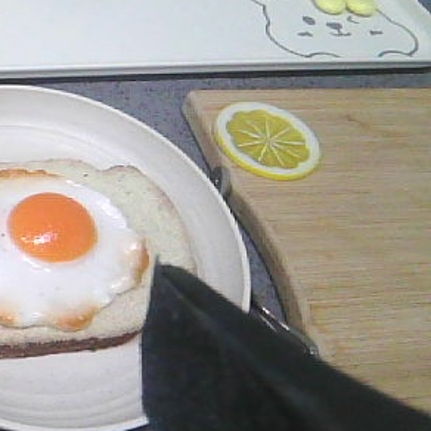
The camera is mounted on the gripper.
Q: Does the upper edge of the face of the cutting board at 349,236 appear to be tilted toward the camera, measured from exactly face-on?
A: nope
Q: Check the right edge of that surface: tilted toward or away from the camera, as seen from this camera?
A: away from the camera
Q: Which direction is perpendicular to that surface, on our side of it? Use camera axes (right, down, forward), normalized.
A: [0.37, -0.62, -0.69]
